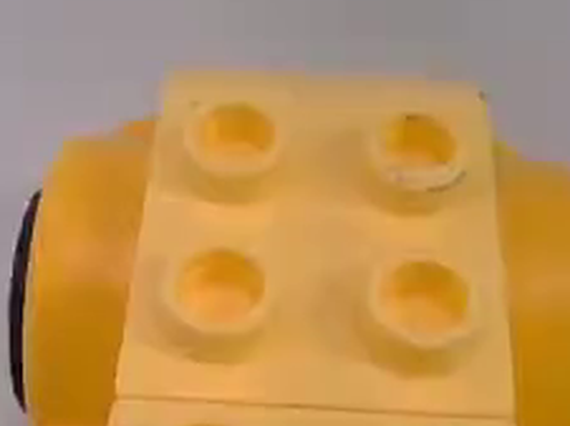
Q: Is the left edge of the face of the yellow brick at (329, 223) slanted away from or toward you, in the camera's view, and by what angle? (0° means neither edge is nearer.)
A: Toward by 6°.
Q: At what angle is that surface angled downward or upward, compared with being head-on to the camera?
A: Up by 32°.
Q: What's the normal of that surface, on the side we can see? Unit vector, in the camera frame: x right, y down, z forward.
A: [0.05, -0.54, -0.84]
